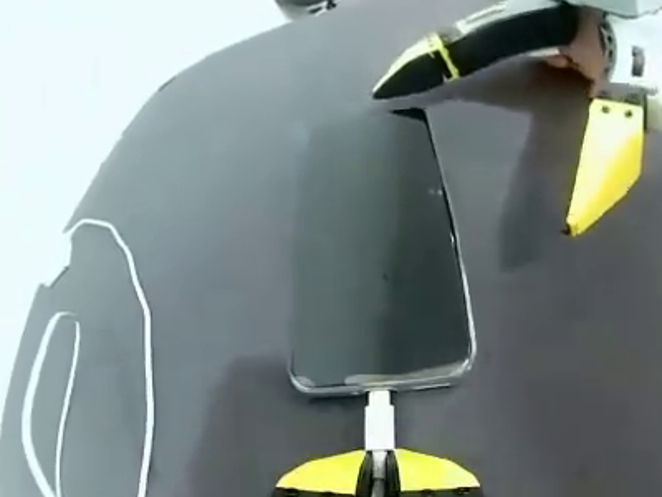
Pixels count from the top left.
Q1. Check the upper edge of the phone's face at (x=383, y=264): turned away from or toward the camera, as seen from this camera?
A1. Away from the camera.

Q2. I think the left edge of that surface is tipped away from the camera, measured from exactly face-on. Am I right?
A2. Yes.

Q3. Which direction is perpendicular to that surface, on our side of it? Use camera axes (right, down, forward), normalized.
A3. (-0.36, -0.56, -0.75)

